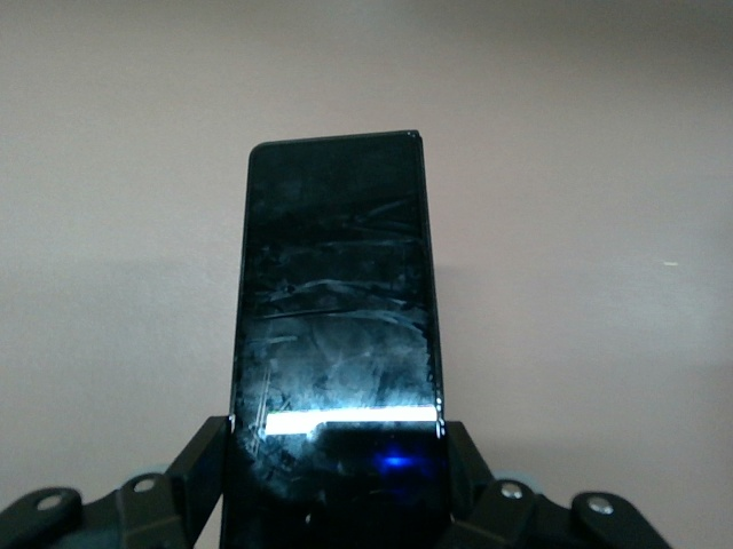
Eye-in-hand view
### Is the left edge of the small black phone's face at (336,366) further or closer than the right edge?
Further

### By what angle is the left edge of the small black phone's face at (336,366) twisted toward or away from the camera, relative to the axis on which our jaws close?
Away by 5 degrees

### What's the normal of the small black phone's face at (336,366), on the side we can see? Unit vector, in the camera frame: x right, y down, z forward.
(-0.09, -0.32, -0.94)

